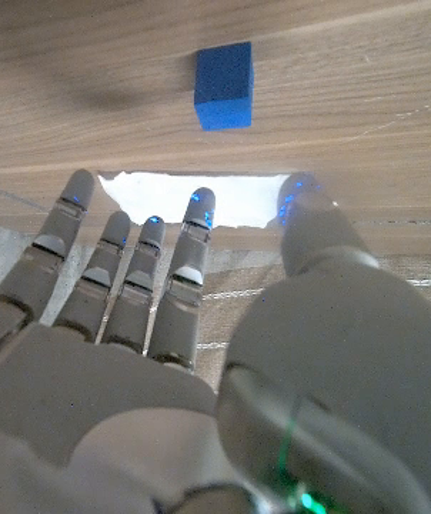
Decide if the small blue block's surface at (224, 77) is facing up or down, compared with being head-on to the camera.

Up.

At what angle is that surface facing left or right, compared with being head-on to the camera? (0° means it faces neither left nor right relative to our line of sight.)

Left by 9 degrees.

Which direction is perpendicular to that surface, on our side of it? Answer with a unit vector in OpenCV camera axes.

[-0.13, -0.15, -0.98]

